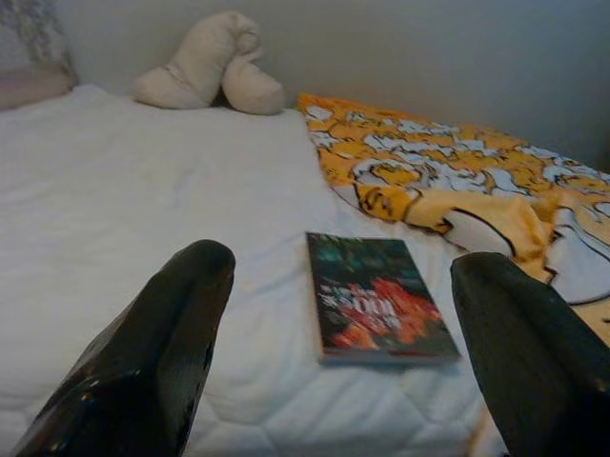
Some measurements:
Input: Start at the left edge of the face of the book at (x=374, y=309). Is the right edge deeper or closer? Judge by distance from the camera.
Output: deeper
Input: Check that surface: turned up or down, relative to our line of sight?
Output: up
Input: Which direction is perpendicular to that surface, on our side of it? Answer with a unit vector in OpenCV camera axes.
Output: x=0.16, y=-0.85, z=-0.50
